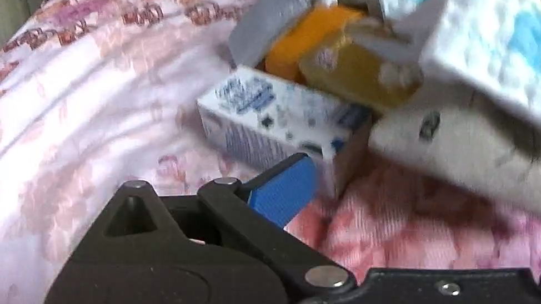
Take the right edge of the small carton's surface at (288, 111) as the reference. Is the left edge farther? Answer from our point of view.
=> Yes
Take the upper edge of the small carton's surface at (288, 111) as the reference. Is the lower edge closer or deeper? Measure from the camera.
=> Closer
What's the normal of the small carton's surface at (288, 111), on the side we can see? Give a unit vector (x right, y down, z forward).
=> [-0.17, -0.72, -0.67]
